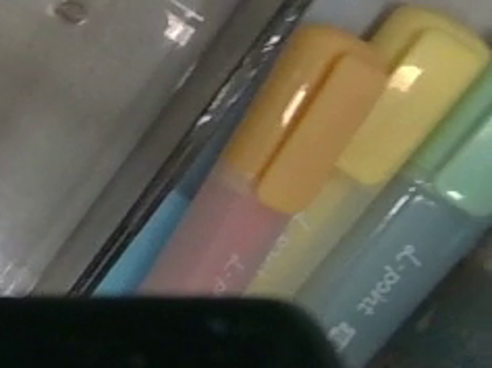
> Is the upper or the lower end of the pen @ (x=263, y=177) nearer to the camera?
the upper end
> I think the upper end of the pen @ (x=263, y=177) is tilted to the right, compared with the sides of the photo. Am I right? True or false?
true
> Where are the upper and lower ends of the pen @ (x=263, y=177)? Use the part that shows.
(x=358, y=37) and (x=172, y=310)
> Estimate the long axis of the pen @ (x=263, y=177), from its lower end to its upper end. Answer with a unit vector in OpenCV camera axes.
(0.52, -0.82, -0.24)
